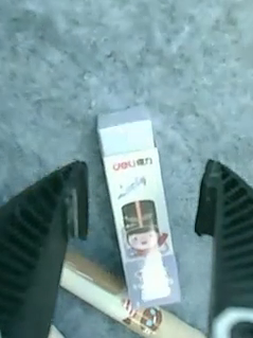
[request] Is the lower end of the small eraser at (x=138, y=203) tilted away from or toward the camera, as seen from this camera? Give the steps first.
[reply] Ends: lower (x=160, y=305); upper (x=119, y=111)
Axis, upper to lower (right, down, forward): [0.19, 0.89, 0.42]
Result: Away from the camera
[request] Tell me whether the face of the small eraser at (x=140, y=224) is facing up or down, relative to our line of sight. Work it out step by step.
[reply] Normal (right, down, forward): [0.10, 0.41, -0.90]
Result: Down
